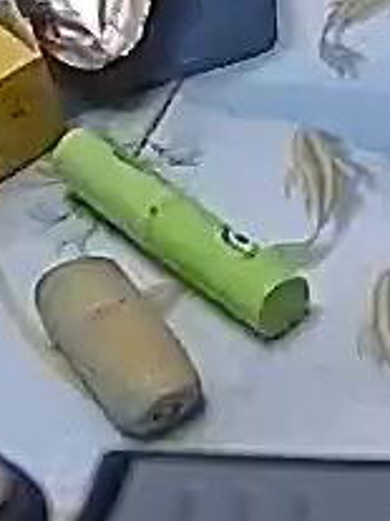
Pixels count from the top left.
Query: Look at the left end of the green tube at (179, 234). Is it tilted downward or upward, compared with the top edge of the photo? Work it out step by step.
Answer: Ends: left (59, 141); right (301, 323)
Result: Up
